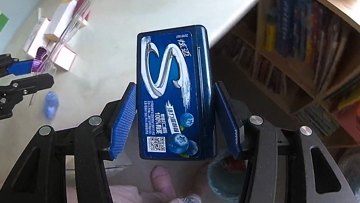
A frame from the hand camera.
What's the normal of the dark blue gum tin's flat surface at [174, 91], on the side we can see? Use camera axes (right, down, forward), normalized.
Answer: [-0.14, -0.04, -0.99]
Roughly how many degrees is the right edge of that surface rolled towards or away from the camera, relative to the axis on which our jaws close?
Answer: 10 degrees towards.
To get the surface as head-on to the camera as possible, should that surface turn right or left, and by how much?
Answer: Turn it 10 degrees right.
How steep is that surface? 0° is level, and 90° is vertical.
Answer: 13 degrees.
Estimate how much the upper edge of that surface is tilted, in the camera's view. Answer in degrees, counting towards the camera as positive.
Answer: -6
